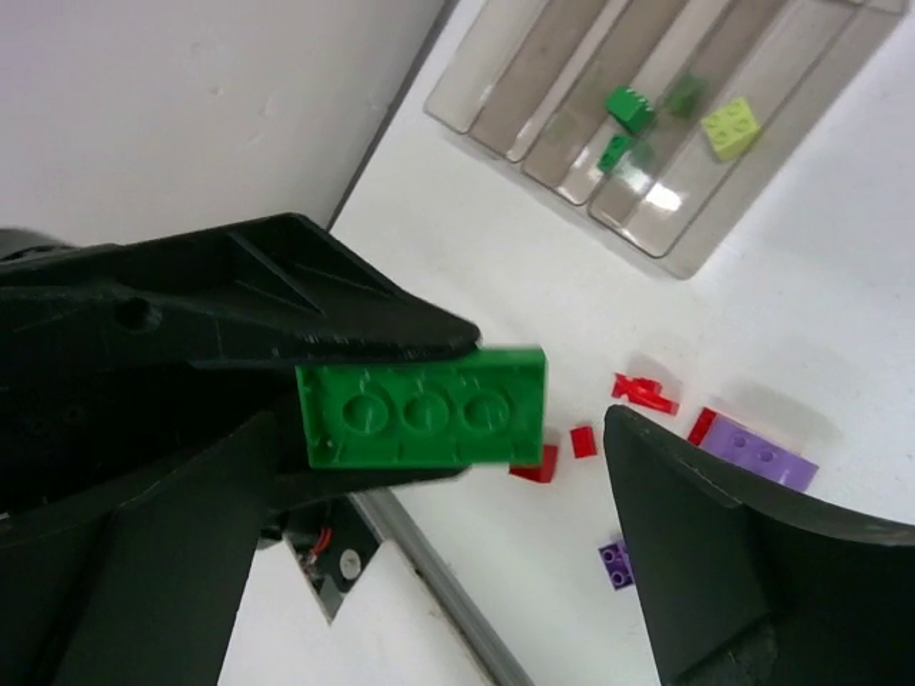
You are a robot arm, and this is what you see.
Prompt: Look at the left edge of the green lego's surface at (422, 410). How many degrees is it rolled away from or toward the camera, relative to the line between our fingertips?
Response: 2° away

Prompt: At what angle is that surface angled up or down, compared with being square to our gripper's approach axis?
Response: 32° up

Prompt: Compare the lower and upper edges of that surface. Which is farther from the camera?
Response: Lower

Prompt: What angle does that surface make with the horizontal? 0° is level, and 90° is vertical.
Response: 46°

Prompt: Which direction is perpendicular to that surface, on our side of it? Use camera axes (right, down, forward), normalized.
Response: (-0.04, 0.31, -0.95)

